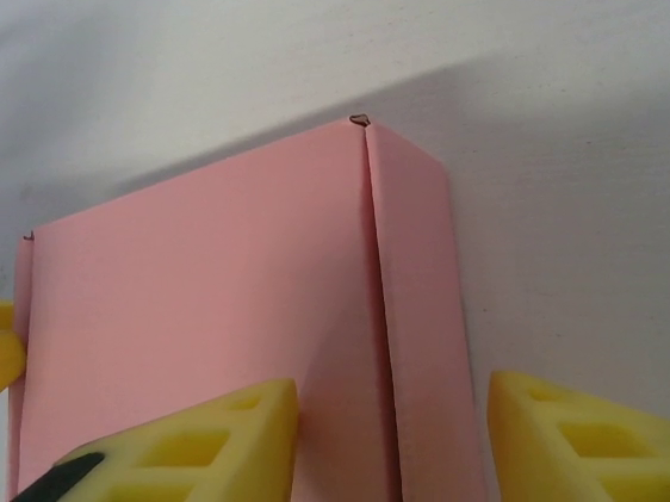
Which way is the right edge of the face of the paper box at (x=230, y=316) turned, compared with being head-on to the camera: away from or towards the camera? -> towards the camera
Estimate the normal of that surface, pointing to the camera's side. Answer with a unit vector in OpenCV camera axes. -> [-0.59, -0.03, -0.81]
